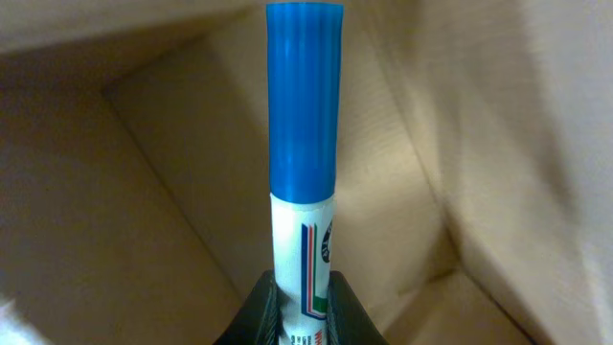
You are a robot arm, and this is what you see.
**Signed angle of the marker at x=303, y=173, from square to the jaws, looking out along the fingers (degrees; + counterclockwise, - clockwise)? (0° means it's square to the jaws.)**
0

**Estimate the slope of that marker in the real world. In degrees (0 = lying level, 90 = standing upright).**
3 degrees

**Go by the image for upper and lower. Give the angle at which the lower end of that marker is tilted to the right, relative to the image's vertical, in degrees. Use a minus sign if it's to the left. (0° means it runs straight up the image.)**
0

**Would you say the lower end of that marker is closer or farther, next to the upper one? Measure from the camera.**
Farther

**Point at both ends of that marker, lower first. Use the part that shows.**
x=303, y=344 and x=303, y=3

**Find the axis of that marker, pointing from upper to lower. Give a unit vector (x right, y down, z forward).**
x=0.00, y=0.95, z=0.30

